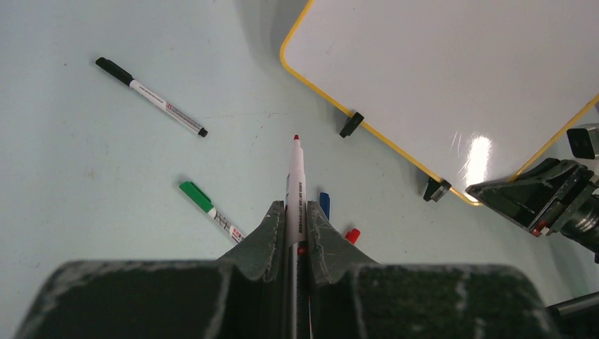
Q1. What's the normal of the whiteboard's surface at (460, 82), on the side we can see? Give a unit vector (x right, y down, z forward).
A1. x=-0.17, y=0.35, z=-0.92

